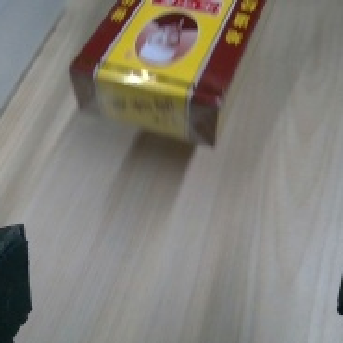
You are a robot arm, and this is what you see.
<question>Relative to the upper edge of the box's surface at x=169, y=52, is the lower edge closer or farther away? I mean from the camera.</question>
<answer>closer</answer>
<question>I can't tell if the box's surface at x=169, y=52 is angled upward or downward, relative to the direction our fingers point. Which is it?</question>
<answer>up</answer>
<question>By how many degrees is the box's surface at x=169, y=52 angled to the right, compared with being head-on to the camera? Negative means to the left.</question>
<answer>-4</answer>
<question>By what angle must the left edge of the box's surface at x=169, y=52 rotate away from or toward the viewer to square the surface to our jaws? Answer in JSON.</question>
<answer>{"turn": "toward", "degrees": 5}</answer>
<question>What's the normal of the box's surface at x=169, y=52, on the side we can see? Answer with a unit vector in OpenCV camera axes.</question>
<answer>(-0.04, -0.54, -0.84)</answer>
